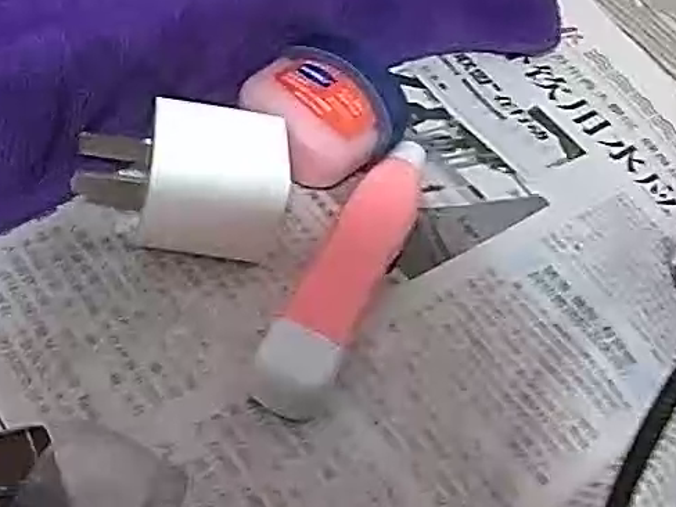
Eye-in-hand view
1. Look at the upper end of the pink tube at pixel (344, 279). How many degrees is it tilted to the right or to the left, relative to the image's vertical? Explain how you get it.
Ends: upper (415, 144); lower (269, 412)
Result: 28° right
